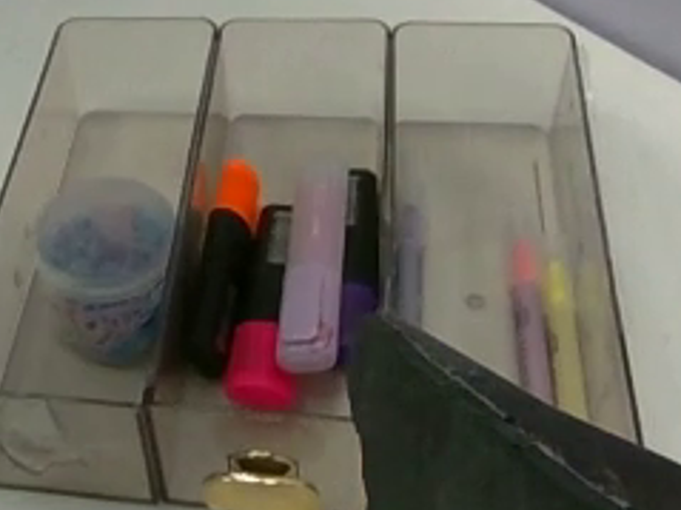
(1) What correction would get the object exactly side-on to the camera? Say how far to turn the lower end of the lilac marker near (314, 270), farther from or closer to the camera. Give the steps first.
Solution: Ends: lower (304, 373); upper (323, 168)
Axis, upper to lower (right, down, forward): x=-0.05, y=0.69, z=-0.72
Result: Turn it 46 degrees farther from the camera
